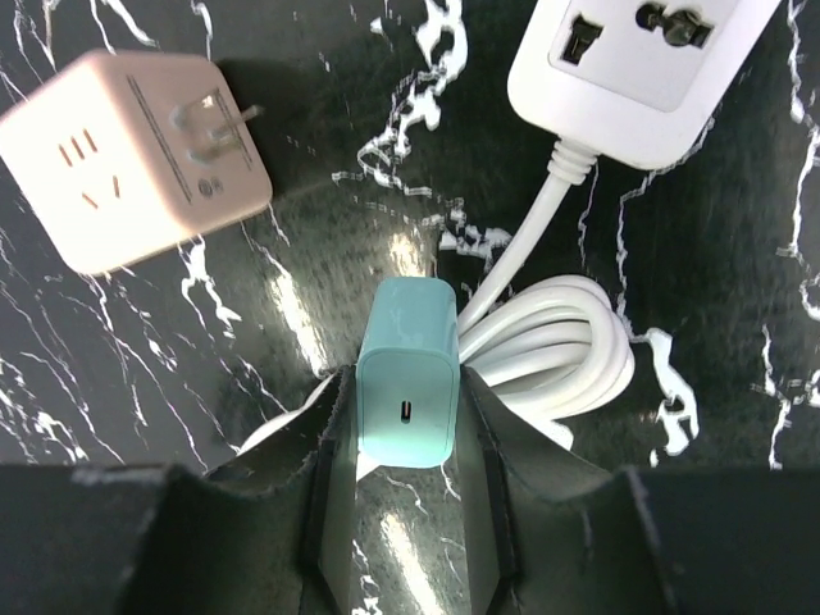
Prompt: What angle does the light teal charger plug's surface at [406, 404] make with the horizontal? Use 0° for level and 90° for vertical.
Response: 15 degrees

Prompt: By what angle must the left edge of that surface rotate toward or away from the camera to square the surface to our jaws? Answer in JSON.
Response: {"turn": "toward", "degrees": 3}

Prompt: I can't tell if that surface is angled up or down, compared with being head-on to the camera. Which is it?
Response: Down

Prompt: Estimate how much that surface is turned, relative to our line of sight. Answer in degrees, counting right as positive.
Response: -5

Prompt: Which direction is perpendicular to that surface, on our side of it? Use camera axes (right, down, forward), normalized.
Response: [-0.07, 0.40, -0.91]

